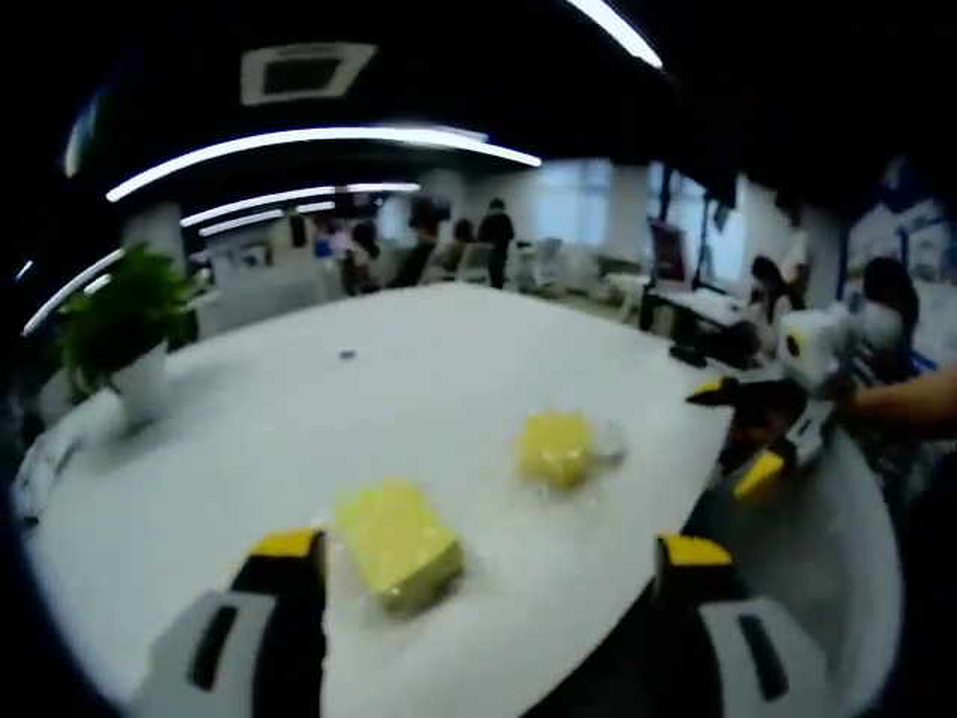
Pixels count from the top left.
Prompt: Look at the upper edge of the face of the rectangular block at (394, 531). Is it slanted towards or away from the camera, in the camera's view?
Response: away from the camera

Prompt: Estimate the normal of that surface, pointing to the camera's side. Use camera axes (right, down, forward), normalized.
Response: (0.03, -0.93, -0.37)

